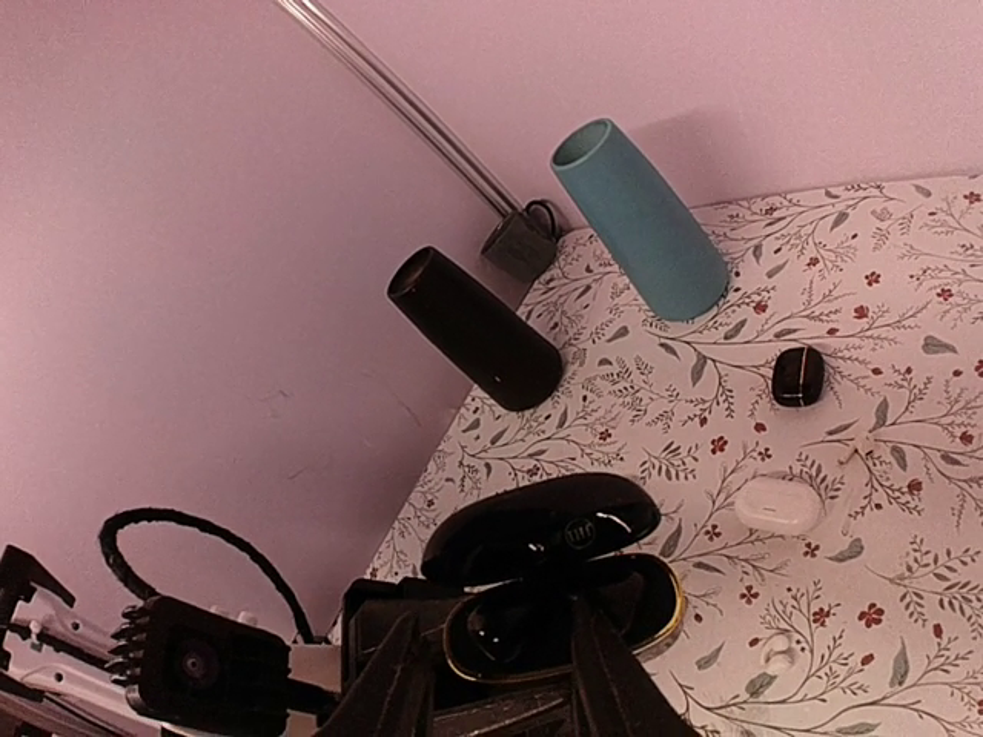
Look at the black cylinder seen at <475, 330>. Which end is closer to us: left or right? the left end
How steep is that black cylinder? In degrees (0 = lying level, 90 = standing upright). 88 degrees
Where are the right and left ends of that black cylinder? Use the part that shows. <549, 395> and <402, 265>
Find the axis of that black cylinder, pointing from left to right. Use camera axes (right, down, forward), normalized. (0.67, 0.57, 0.48)
